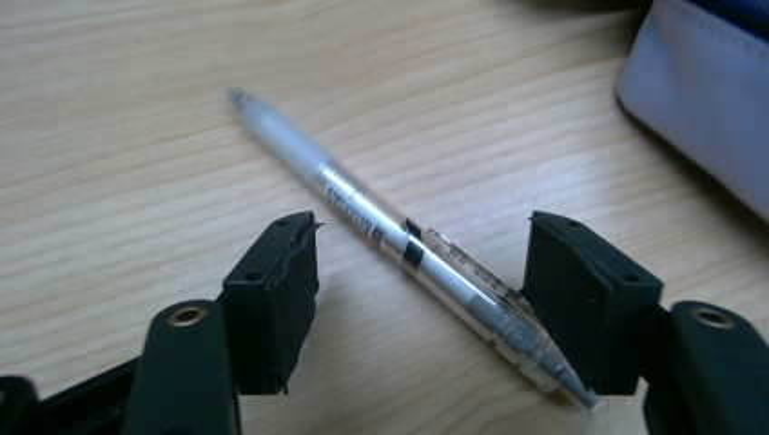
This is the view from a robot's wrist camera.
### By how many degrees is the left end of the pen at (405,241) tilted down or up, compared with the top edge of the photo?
40 degrees up

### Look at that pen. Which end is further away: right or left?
Left

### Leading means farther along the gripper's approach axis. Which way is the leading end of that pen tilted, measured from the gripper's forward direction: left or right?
Left

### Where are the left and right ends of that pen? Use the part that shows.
(227,94) and (600,403)

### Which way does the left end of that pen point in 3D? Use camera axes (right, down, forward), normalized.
(-0.73, -0.60, 0.33)

